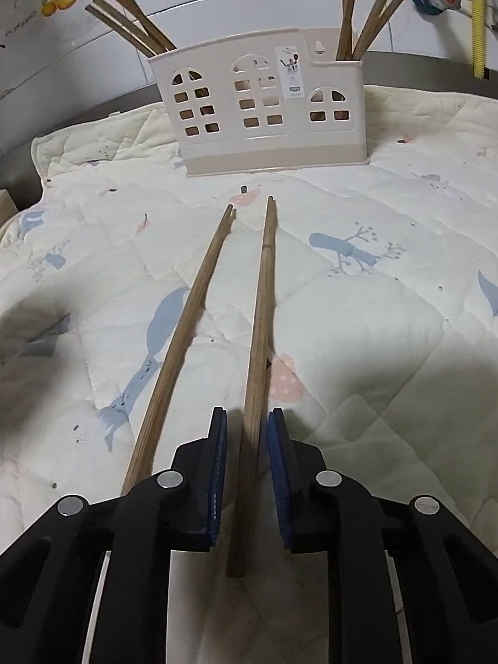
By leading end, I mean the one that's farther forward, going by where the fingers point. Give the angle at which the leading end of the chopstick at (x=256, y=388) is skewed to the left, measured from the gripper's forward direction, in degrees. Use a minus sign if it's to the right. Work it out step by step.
Ends: upper (x=272, y=197); lower (x=235, y=577)
Axis, lower to upper (right, down, forward): [0.09, -0.77, 0.63]
Fingers: [-0.02, -0.24, 0.97]
Result: -7
